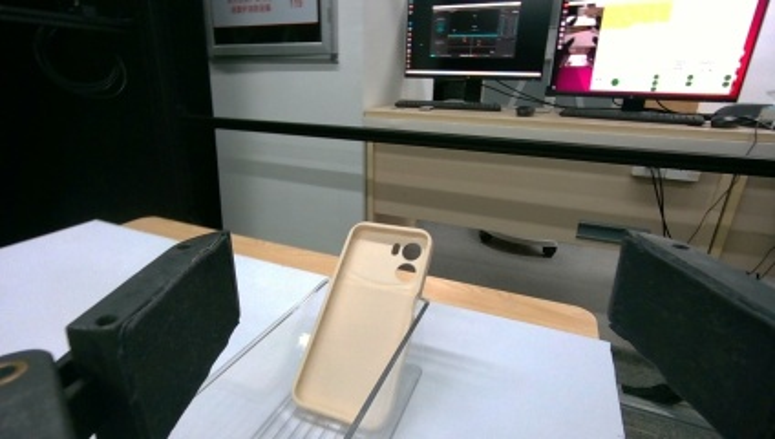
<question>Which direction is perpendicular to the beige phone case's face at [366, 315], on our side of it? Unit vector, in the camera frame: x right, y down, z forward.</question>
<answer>x=-0.19, y=-0.56, z=-0.81</answer>
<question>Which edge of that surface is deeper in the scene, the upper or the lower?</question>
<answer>Upper</answer>
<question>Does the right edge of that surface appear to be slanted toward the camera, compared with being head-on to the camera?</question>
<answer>Yes</answer>
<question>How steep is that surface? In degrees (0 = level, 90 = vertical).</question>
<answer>39°</answer>
